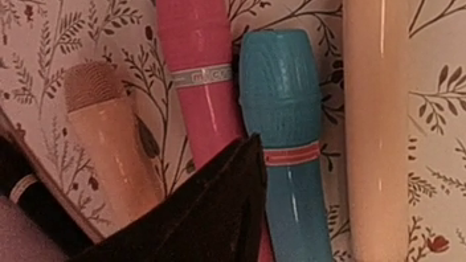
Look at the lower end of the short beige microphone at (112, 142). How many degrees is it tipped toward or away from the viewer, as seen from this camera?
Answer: 7 deg away from the viewer
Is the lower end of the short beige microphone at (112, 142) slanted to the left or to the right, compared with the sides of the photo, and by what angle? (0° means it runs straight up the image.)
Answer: 23 deg to the right
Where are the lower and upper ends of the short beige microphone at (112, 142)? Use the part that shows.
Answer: (148, 217) and (83, 63)
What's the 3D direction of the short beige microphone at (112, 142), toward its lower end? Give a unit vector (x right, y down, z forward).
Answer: (0.37, 0.91, 0.19)
